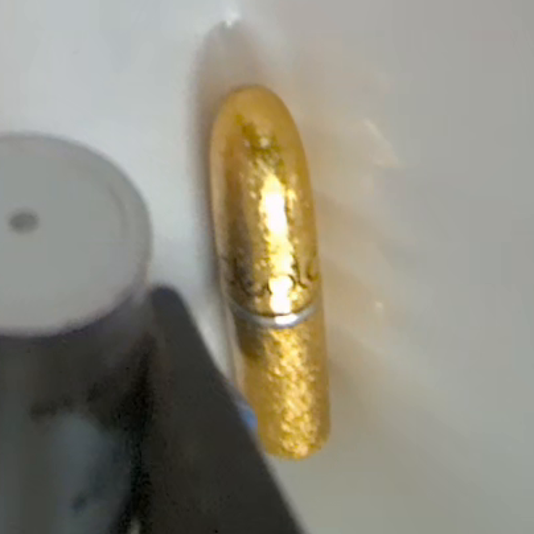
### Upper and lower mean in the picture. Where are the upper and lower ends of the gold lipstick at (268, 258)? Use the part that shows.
(245, 85) and (294, 458)

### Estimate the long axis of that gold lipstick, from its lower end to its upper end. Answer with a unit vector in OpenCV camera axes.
(-0.07, -0.75, -0.66)

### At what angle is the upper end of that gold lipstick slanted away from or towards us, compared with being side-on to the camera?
Towards us by 42 degrees.

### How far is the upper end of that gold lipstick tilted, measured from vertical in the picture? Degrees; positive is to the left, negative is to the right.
8

